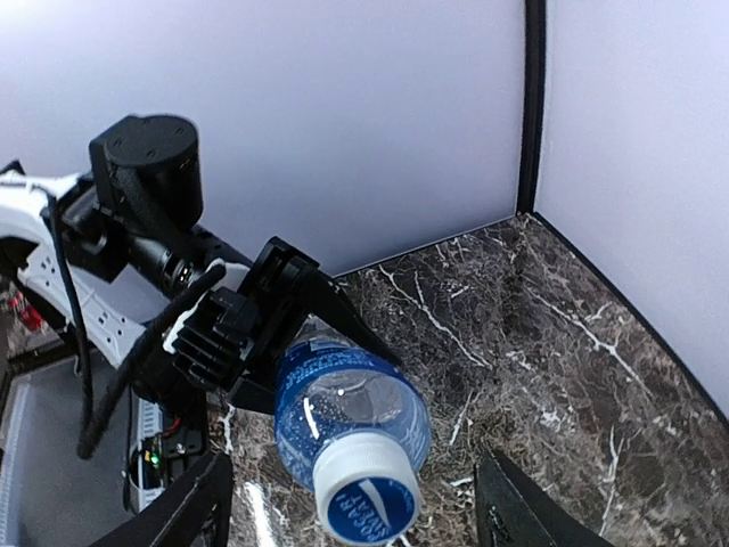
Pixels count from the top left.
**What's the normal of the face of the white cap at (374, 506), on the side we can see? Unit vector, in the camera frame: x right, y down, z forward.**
(0.06, 0.00, -1.00)

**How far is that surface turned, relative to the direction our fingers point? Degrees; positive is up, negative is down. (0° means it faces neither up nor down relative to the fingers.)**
26

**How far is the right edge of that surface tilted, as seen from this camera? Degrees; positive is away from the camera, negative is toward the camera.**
6

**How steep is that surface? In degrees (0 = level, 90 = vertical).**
47°

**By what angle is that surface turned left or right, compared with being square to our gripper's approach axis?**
3° right

